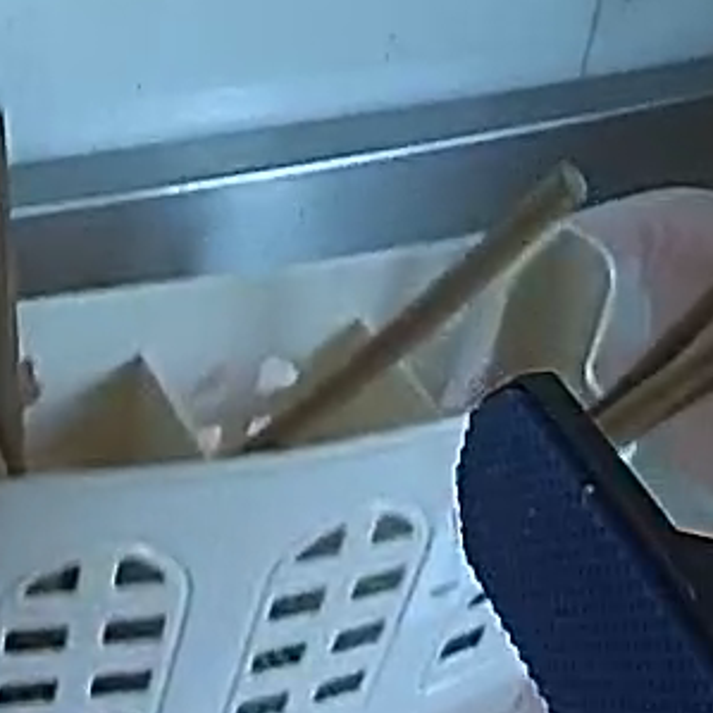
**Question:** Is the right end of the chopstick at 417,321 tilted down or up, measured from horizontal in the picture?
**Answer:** up

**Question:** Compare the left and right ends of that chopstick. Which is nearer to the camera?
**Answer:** right

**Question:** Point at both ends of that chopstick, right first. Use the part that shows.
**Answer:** 584,176 and 245,459

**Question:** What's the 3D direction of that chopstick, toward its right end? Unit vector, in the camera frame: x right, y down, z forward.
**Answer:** x=0.67, y=-0.55, z=-0.50

